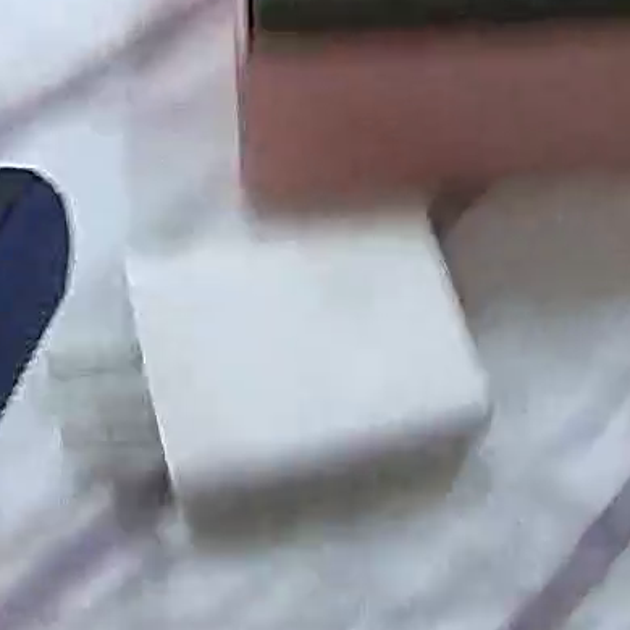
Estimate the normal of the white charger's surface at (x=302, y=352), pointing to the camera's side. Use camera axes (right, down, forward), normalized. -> (0.04, -0.34, -0.94)
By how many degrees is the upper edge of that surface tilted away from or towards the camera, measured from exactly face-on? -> away from the camera by 18 degrees
